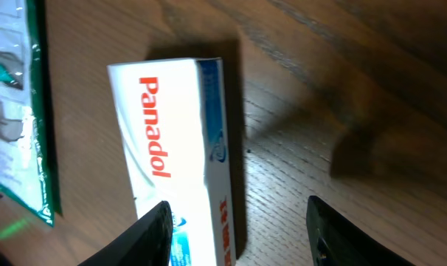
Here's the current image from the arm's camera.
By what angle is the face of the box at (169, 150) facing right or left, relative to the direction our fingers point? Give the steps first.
Normal (right, down, forward): [-0.45, 0.28, -0.85]
Fingers: [0.05, -0.42, 0.91]
Result: Left by 24 degrees
